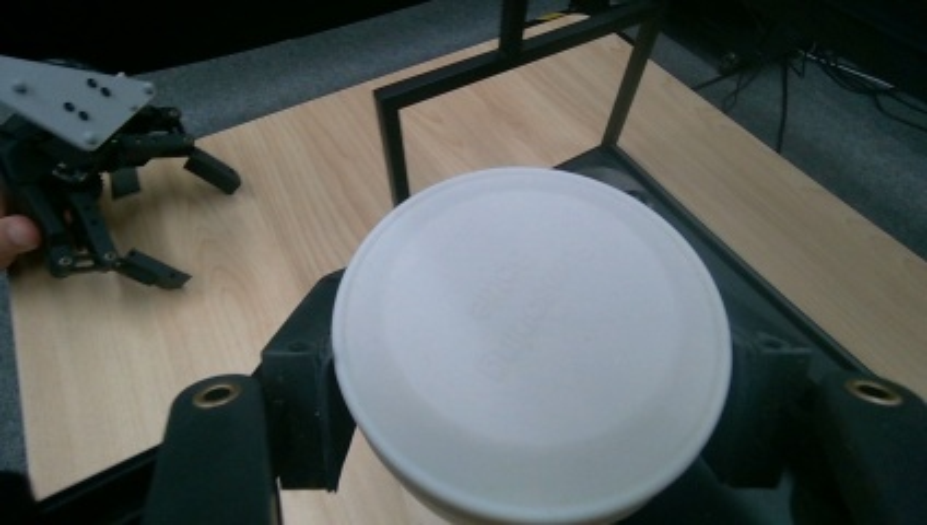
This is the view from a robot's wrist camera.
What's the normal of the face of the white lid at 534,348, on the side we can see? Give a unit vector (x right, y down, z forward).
(-0.01, -0.54, -0.84)
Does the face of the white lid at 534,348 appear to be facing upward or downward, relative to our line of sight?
Up
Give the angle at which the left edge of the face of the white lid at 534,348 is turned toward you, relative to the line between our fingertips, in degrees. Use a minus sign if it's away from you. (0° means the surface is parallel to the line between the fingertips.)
-1
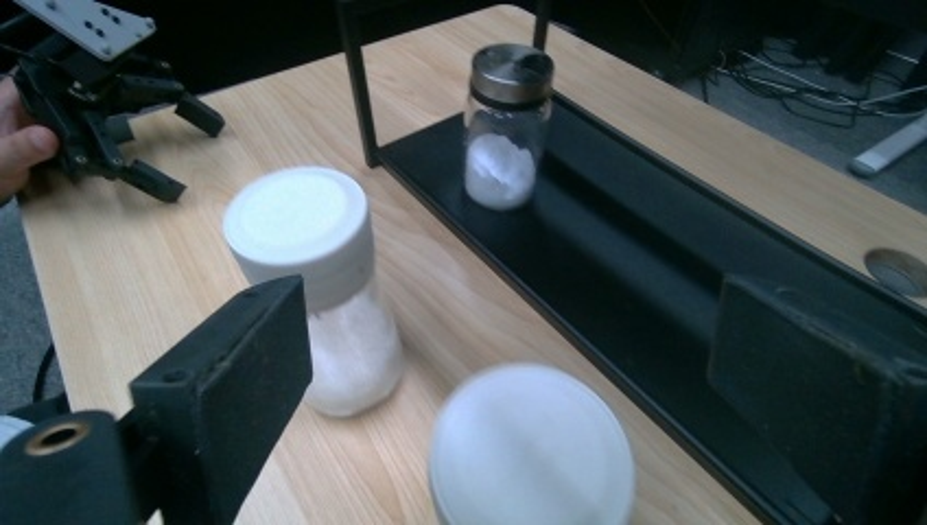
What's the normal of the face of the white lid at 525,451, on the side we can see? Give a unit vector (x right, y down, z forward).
(-0.02, -0.68, -0.73)
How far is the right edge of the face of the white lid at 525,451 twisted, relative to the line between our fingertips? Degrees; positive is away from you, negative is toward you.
-2
